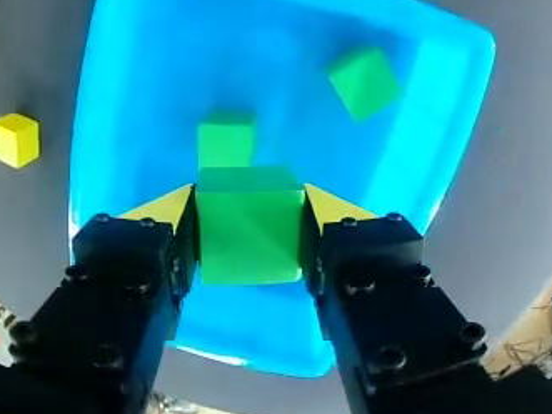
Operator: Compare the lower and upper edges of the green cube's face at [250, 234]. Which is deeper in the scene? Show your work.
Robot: Normal (right, down, forward): [0.09, 0.36, -0.93]
Result: the lower edge
